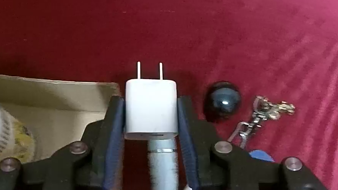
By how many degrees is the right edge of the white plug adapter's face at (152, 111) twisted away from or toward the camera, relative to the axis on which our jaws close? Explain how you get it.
Normal (right, down, forward): x=0.13, y=-0.13, z=-0.98
Line between the fingertips: x=1.00, y=-0.01, z=0.08
Result: 3 degrees away.
